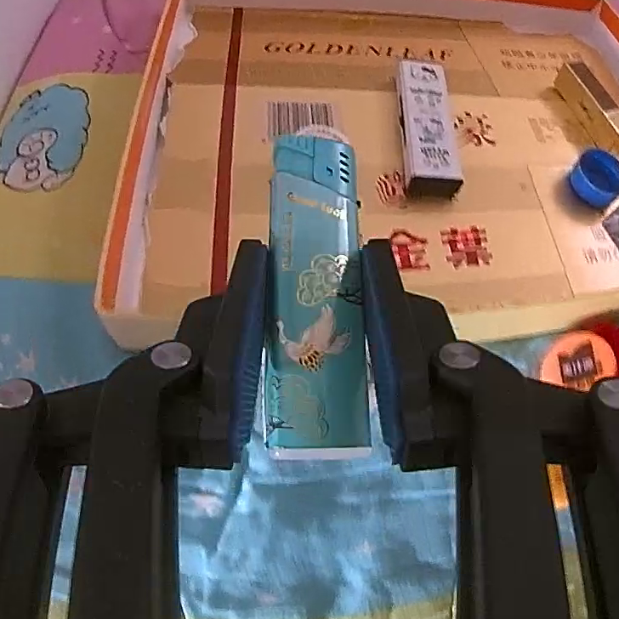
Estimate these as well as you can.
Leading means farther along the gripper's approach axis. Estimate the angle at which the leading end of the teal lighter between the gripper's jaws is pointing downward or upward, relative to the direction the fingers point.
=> 41° up
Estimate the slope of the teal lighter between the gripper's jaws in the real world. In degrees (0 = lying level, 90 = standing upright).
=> 13°
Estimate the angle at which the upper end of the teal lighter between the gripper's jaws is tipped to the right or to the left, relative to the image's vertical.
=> 1° left
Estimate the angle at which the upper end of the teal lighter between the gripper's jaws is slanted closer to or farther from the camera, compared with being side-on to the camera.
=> 15° farther
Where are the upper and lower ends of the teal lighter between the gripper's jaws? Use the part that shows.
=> (310, 134) and (318, 459)
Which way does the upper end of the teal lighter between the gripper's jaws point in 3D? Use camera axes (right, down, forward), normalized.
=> x=-0.02, y=-0.98, z=0.22
